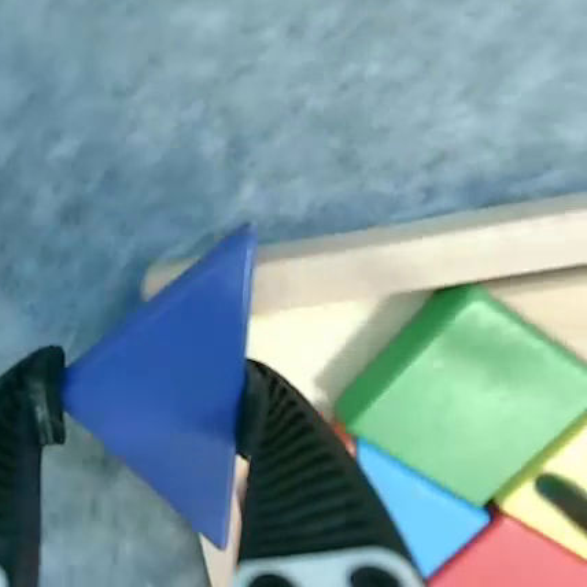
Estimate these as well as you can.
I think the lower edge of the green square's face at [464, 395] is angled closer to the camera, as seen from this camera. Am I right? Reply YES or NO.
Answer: NO
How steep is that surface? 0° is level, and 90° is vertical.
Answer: 2°.
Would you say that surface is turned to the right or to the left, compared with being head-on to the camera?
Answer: To the right.
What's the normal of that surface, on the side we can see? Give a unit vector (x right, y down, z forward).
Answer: [0.13, 0.38, -0.92]
